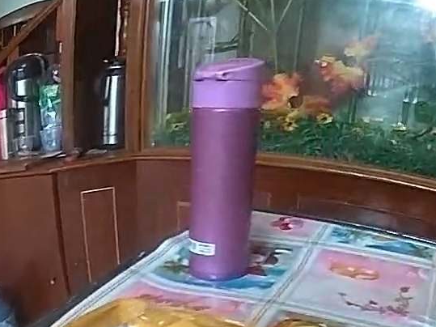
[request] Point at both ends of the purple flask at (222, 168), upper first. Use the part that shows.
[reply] (232, 58) and (216, 280)
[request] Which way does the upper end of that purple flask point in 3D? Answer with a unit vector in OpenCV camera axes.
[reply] x=0.04, y=-0.99, z=-0.16
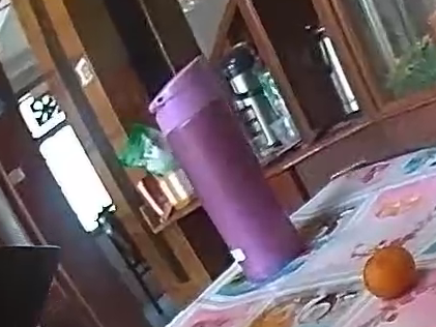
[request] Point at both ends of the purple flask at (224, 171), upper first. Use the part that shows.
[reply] (174, 72) and (279, 271)
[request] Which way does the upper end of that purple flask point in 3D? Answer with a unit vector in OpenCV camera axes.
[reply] x=-0.51, y=-0.86, z=0.00
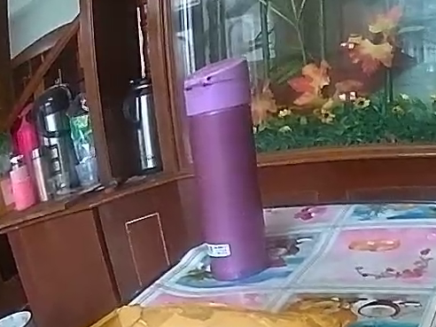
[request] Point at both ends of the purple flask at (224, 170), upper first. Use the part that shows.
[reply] (217, 61) and (237, 279)
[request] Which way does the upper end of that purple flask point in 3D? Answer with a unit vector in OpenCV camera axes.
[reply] x=-0.14, y=-0.98, z=-0.12
